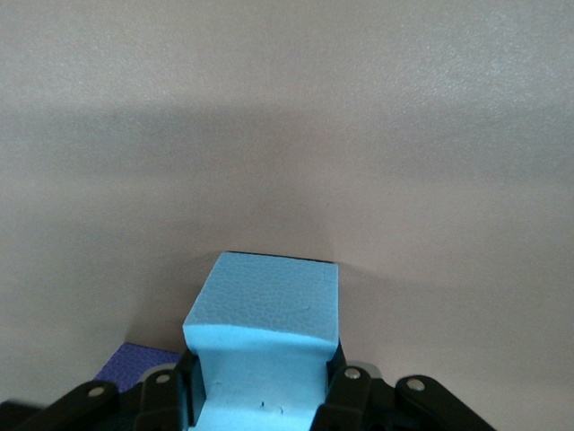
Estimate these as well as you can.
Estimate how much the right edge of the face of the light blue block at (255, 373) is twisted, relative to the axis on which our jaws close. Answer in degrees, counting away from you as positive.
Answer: -4
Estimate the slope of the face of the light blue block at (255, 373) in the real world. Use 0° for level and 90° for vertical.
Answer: 2°.
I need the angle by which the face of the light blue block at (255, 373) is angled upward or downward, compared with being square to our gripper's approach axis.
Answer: Downward by 12°.
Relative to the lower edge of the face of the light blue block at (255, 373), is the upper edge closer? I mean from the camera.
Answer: Yes.
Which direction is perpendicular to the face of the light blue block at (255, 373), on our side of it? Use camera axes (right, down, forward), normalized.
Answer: (-0.07, 0.31, -0.95)
